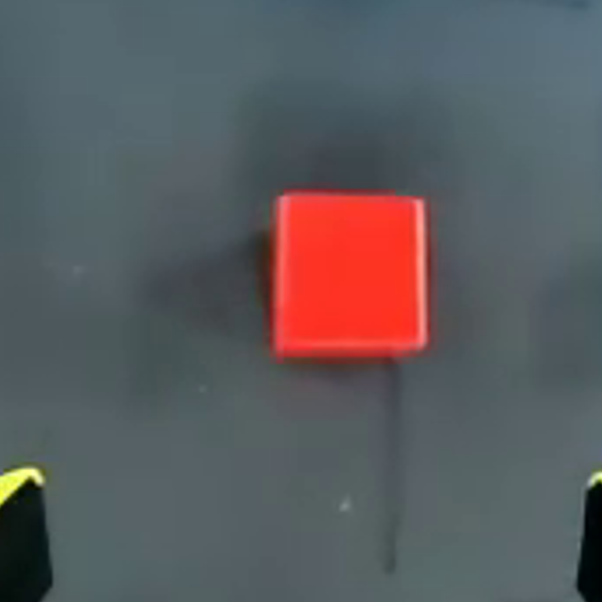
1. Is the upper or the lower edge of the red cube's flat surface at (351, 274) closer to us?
lower
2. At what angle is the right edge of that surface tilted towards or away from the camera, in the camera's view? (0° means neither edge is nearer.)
away by 8°
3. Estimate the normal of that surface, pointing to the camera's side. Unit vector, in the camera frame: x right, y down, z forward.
(0.06, -0.12, -0.99)
